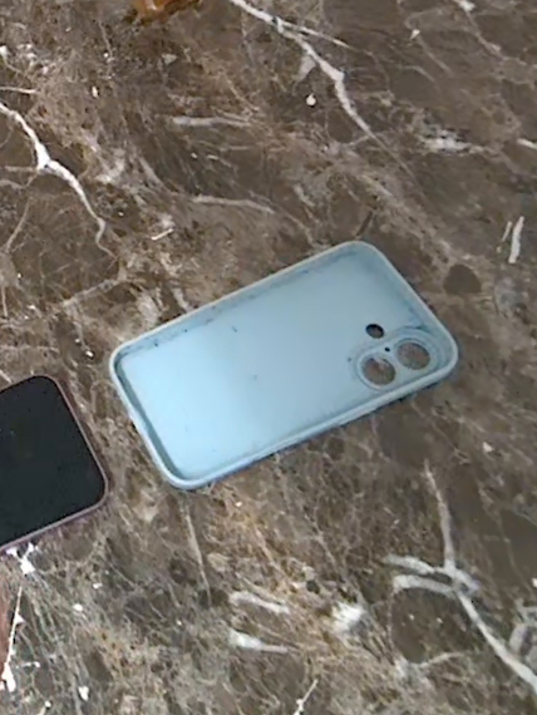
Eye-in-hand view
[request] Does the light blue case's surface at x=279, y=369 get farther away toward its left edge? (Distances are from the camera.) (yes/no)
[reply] No
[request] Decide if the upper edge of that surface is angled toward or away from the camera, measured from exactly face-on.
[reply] Away
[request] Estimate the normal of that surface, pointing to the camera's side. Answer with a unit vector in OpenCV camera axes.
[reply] (0.14, -0.38, -0.91)
